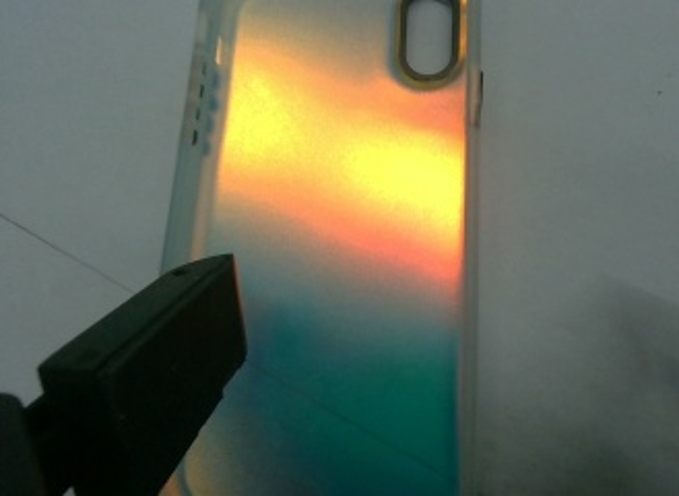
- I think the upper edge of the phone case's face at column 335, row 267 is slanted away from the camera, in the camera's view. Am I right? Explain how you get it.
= Normal (right, down, forward): x=-0.22, y=-0.18, z=-0.96
Result: yep
